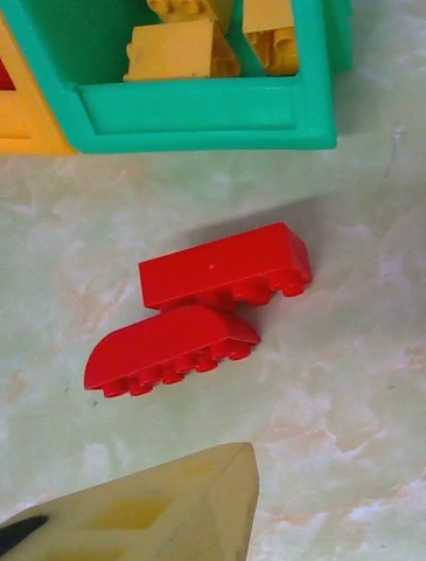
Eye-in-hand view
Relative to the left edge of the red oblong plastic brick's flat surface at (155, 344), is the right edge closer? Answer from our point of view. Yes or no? Yes
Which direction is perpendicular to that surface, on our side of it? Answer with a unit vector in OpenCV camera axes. (-0.44, -0.18, -0.88)
